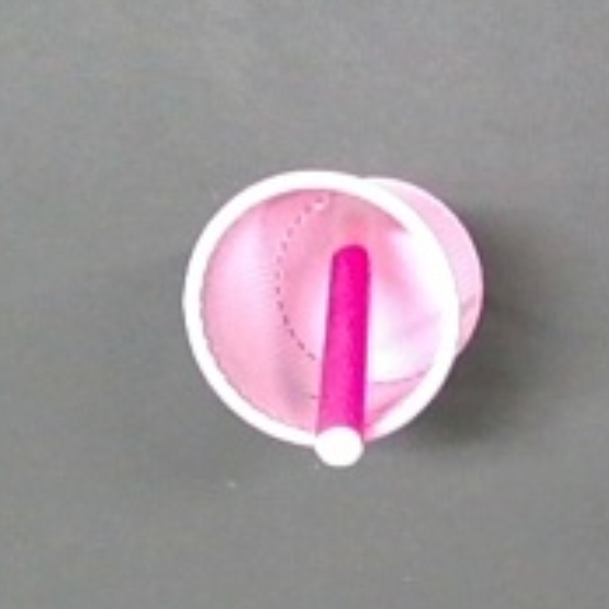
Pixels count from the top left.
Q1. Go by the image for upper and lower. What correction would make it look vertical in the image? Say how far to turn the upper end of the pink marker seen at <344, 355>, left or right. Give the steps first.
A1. Ends: upper <352, 245>; lower <337, 464>
Result: turn it left by 4 degrees

